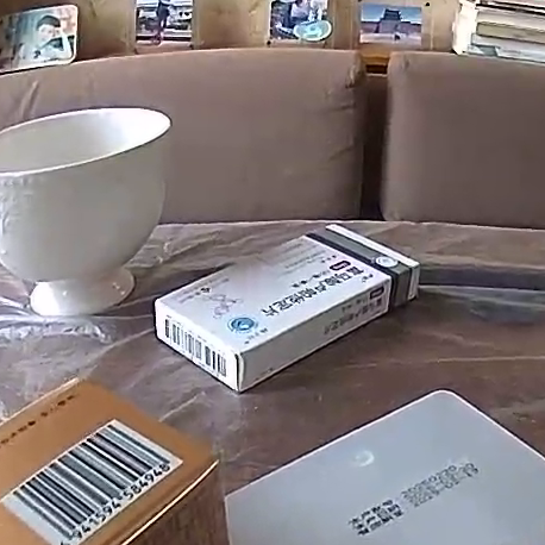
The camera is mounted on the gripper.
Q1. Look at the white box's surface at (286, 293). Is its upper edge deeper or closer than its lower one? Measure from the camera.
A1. Deeper

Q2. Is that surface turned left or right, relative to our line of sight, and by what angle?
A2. 0 deg

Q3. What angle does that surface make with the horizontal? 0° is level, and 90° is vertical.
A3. 3 deg

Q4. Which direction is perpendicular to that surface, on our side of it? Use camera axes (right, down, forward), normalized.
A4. (-0.01, -0.87, -0.50)

